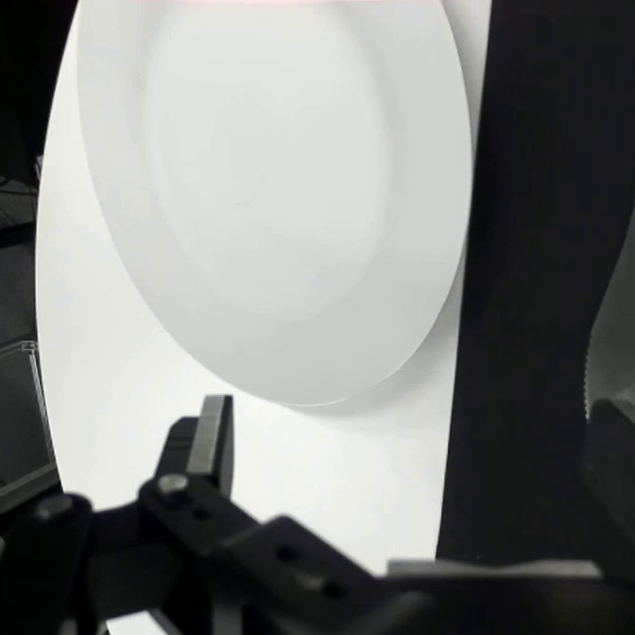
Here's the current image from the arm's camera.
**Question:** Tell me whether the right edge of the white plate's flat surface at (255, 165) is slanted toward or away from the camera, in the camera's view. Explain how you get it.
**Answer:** Normal (right, down, forward): (-0.66, 0.29, -0.69)
Result: Toward.

